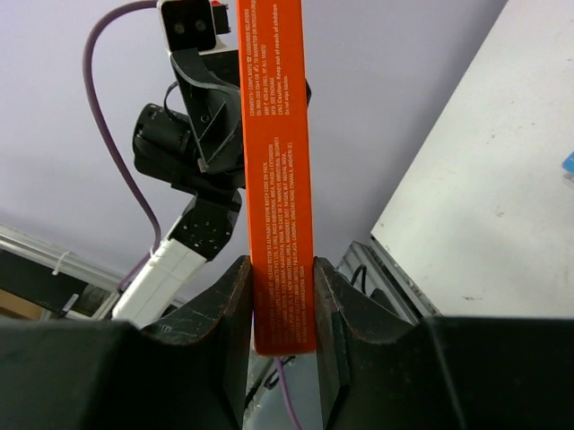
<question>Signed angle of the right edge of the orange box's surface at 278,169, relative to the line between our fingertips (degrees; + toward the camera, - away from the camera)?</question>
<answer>-1</answer>
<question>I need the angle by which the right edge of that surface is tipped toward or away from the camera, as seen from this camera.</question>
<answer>0°</answer>
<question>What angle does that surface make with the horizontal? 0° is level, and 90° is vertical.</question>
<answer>81°</answer>
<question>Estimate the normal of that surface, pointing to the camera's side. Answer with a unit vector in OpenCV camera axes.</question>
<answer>(0.03, 0.03, -1.00)</answer>
